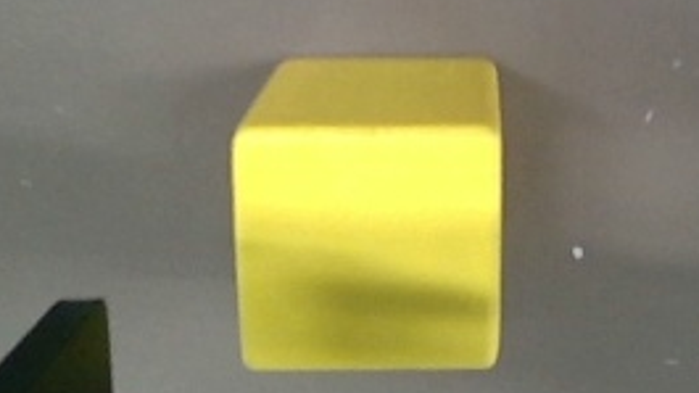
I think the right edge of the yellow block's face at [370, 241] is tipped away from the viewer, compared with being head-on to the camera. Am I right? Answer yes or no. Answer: No
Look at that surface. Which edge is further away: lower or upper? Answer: The lower edge
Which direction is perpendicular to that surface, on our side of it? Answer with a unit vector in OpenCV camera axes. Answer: x=-0.17, y=0.32, z=-0.93
